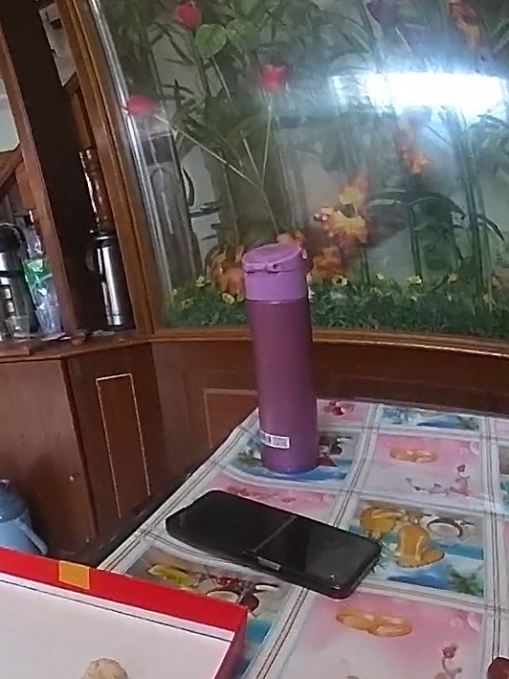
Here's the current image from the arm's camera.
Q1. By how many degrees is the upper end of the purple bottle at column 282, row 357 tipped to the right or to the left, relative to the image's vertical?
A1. 6° left

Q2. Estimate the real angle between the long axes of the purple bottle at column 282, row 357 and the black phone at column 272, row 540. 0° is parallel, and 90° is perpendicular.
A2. 87°

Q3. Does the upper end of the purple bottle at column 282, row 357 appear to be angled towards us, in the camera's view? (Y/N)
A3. Y

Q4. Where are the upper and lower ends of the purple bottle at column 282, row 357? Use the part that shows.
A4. column 266, row 243 and column 290, row 473

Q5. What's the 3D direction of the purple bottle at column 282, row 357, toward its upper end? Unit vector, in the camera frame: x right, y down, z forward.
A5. [-0.10, -0.98, -0.19]

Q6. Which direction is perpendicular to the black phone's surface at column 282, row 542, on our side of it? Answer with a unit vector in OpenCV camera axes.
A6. [-0.05, -0.97, -0.22]

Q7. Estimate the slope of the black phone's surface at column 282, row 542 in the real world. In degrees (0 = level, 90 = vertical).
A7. 3°

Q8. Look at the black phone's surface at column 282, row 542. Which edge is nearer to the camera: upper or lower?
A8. lower

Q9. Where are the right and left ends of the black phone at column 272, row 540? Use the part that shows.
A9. column 373, row 576 and column 170, row 506

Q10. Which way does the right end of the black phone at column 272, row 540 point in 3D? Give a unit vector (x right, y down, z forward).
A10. [0.87, 0.06, -0.50]

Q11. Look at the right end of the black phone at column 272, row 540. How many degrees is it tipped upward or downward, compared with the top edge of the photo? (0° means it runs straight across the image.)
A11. 19° down

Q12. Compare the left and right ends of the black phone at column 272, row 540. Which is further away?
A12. left

